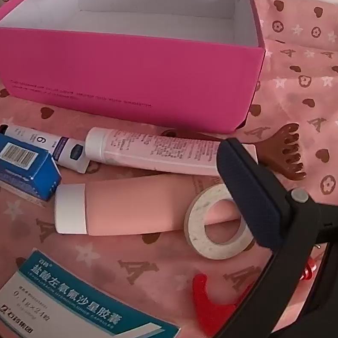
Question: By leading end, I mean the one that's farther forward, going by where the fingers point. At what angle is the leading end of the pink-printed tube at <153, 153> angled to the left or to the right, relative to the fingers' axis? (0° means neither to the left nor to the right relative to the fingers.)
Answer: 62 degrees to the left

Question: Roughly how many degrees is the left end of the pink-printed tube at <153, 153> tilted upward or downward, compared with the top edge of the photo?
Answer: 10 degrees upward

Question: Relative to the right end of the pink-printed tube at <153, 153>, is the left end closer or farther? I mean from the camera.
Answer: Farther

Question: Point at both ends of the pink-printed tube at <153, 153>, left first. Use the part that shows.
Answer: <85, 140> and <221, 163>

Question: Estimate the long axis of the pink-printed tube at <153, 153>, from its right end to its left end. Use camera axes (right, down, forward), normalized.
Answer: [-0.96, -0.19, 0.20]

